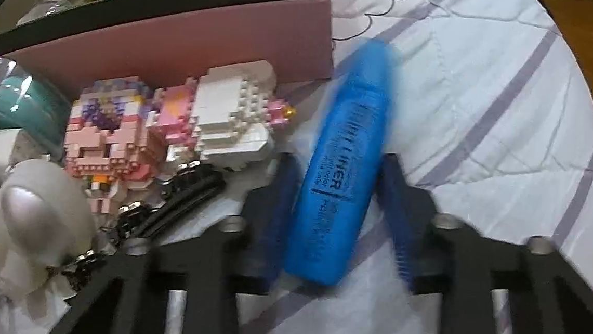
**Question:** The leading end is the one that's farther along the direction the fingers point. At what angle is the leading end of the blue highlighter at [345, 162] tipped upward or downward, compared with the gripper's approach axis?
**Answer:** Up by 42 deg.

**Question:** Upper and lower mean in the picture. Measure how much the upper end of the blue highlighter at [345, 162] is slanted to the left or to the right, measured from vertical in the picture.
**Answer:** Right by 17 deg.

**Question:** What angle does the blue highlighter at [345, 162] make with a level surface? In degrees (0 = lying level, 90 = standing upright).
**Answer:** 4 deg.

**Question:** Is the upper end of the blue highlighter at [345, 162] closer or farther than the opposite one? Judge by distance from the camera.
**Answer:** Farther.

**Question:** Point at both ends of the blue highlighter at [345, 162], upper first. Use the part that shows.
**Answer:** [380, 41] and [308, 280]

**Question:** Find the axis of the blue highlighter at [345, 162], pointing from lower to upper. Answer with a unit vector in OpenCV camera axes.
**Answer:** x=0.33, y=-0.90, z=0.27

